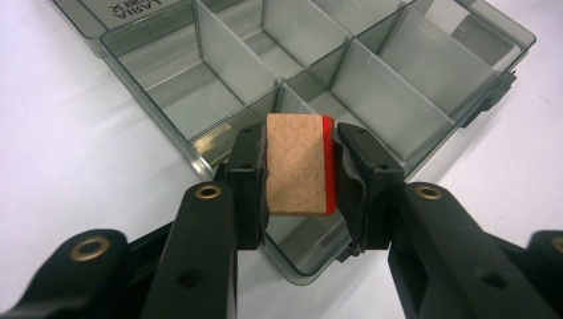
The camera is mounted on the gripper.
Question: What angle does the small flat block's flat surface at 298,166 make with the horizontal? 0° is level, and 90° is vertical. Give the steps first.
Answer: Normal (right, down, forward): x=0.03, y=-0.28, z=-0.96
Up: x=0.14, y=-0.42, z=-0.89
Result: 11°

